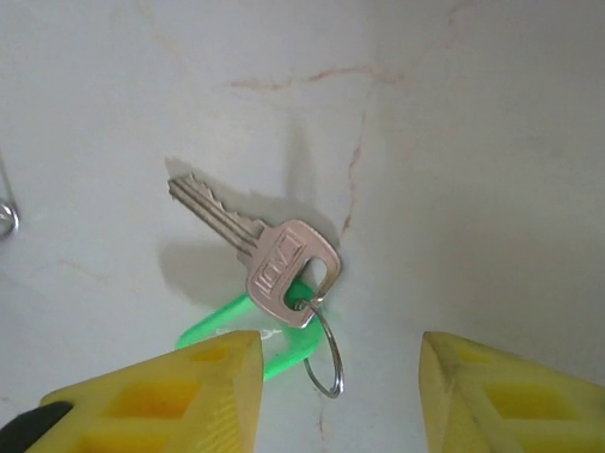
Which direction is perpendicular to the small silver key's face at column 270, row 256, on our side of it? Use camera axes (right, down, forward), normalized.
x=-0.43, y=0.05, z=-0.90

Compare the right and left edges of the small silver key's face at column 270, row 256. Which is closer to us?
the right edge

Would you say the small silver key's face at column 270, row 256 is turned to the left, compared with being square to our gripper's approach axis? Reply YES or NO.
YES

